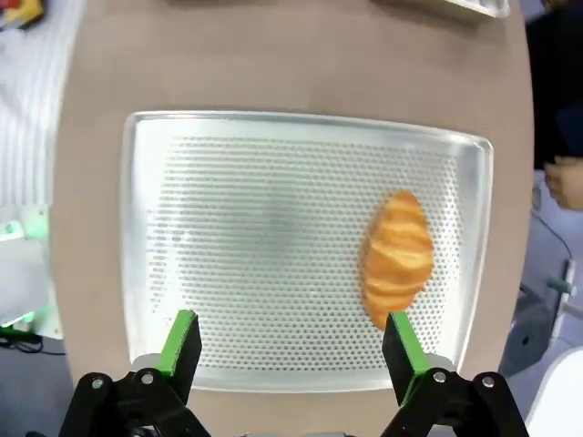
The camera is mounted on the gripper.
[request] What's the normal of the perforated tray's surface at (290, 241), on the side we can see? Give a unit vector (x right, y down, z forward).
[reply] [0.05, 0.10, -0.99]
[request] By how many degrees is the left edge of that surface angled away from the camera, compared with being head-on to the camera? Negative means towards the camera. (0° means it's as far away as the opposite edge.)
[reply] -3
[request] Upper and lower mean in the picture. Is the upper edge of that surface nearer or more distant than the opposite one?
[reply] Nearer
